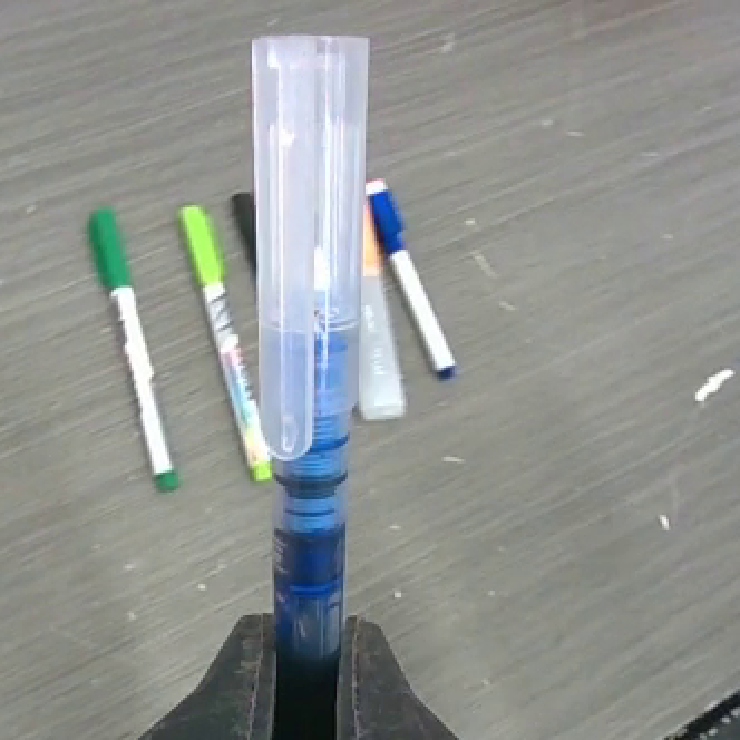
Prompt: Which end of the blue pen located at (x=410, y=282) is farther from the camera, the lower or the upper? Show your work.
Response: Ends: upper (x=370, y=182); lower (x=448, y=378)
Axis, lower to upper (right, down, forward): (-0.37, -0.91, 0.18)
Result: The upper end.

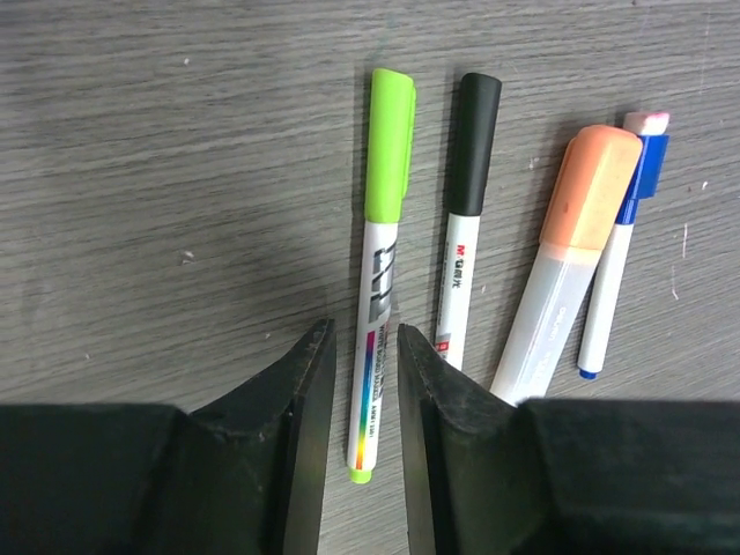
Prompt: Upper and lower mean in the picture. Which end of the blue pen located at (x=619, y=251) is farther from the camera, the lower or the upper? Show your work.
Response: Ends: upper (x=662, y=112); lower (x=579, y=376)
Axis, lower to upper (right, down, forward): (0.06, -0.90, -0.43)
Result: The lower end.

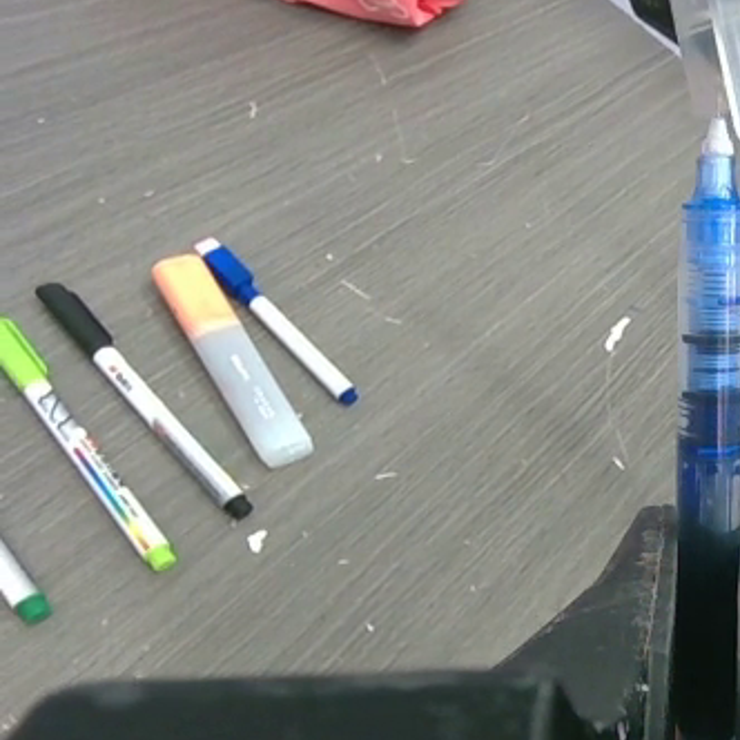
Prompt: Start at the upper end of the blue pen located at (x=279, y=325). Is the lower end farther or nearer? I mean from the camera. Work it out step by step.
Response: Ends: lower (x=353, y=402); upper (x=199, y=242)
Axis, upper to lower (right, down, forward): (0.64, 0.70, -0.32)
Result: Nearer.

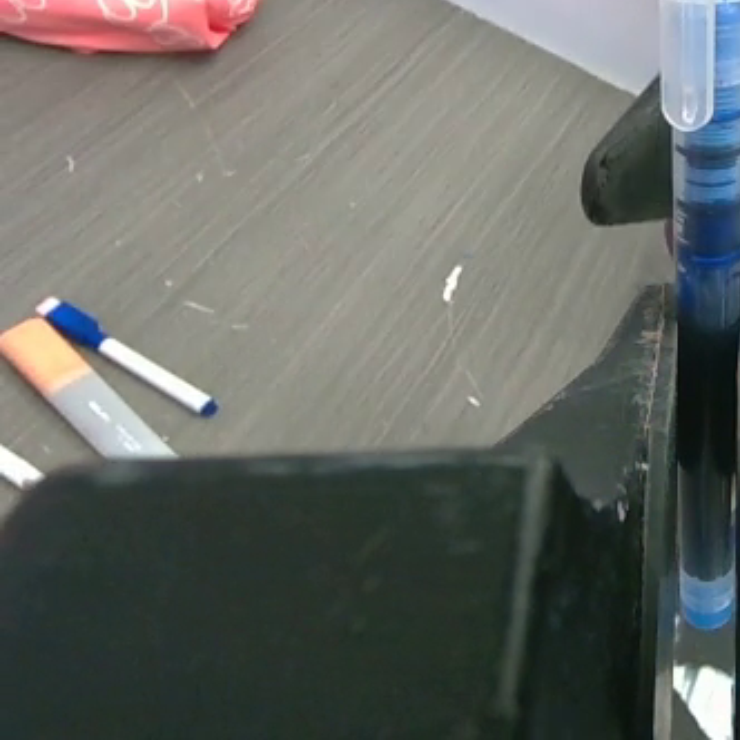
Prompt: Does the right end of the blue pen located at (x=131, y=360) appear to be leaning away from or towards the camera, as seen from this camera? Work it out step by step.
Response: Ends: right (x=215, y=412); left (x=41, y=304)
Axis, left to right (right, down, forward): (0.81, 0.55, -0.20)
Result: Towards the camera.

